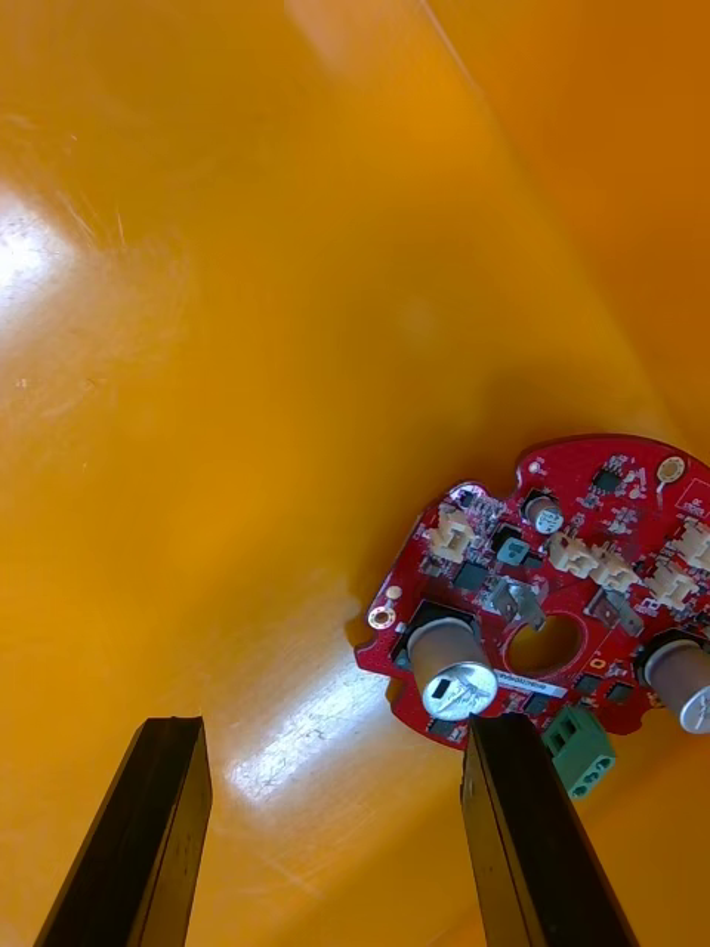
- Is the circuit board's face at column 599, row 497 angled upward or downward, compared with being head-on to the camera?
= Down
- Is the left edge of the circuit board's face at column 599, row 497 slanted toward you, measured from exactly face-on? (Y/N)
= Y
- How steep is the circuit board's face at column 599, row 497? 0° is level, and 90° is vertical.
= 9 deg
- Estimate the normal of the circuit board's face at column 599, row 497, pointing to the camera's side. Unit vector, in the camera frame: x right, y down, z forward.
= x=0.15, y=0.43, z=-0.89
